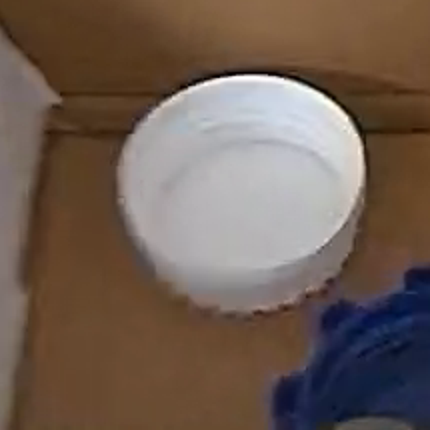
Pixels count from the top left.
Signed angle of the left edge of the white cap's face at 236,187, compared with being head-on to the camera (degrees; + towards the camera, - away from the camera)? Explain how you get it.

Normal (right, down, forward): x=-0.17, y=-0.46, z=-0.87
Result: -11

